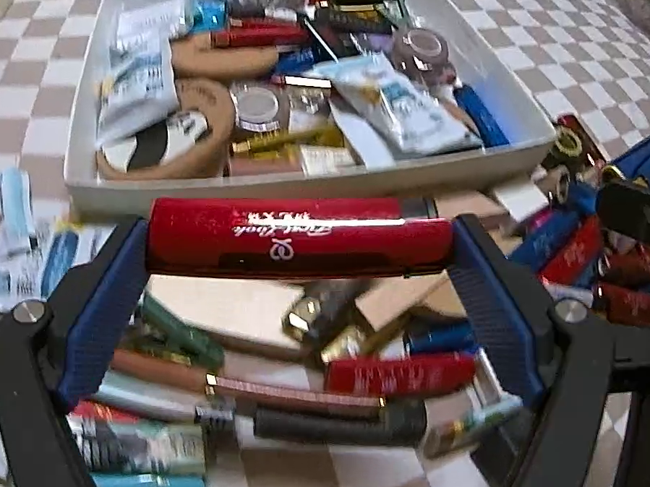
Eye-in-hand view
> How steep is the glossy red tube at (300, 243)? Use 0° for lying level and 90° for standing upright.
6°
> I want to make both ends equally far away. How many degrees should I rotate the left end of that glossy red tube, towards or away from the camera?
turn it 1° away from the camera
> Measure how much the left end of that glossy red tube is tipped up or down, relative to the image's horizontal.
2° up
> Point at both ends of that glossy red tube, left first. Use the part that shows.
(147, 232) and (453, 242)
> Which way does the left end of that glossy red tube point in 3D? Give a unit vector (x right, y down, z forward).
x=-1.00, y=-0.02, z=-0.06
